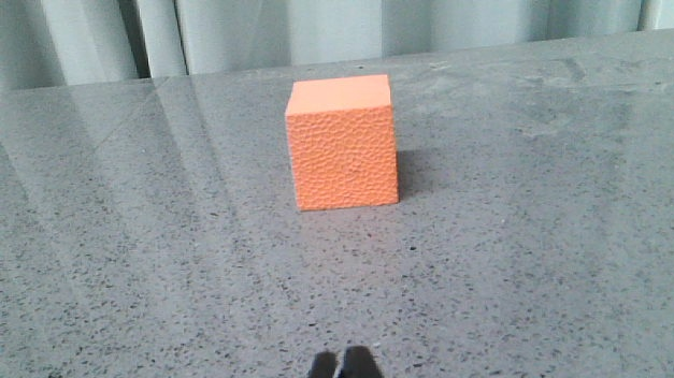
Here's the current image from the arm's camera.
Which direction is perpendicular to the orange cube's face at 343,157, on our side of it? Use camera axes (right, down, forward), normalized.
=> (0.02, 0.46, -0.89)
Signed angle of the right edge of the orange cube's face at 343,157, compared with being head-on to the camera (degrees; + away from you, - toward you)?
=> 2
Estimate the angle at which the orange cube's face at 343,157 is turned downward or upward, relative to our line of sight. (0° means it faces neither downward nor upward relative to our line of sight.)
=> 24 deg downward
